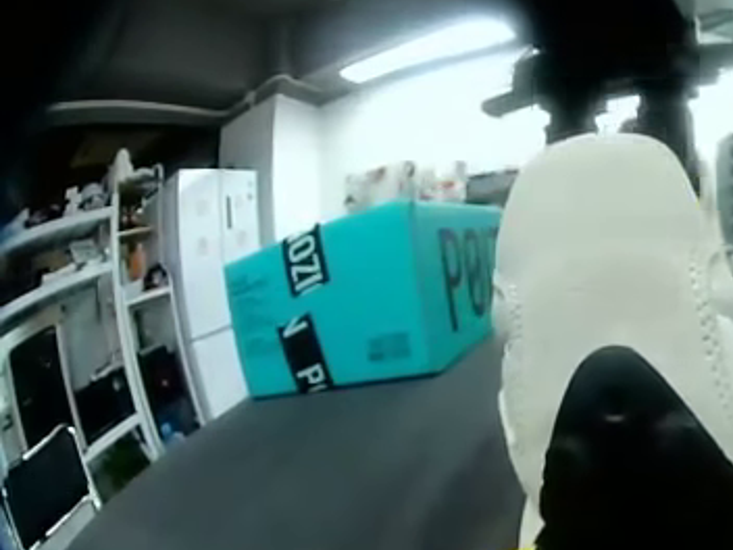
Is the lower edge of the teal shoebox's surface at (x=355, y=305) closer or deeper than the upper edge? deeper
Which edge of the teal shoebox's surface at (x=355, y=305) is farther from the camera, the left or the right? the left edge
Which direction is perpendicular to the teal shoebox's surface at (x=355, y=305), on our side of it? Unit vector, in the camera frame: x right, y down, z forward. [-0.54, 0.13, -0.83]
